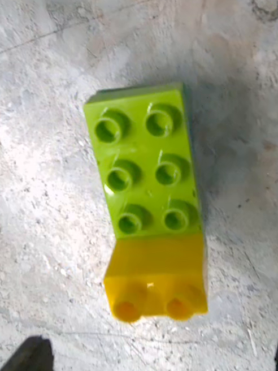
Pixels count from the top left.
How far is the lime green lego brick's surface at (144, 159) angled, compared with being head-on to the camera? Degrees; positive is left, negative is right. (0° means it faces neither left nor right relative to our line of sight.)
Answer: 6
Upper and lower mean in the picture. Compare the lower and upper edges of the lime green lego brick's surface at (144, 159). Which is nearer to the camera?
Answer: the upper edge
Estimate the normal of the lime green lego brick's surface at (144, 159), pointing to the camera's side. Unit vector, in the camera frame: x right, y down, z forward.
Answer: [-0.11, 0.43, -0.90]
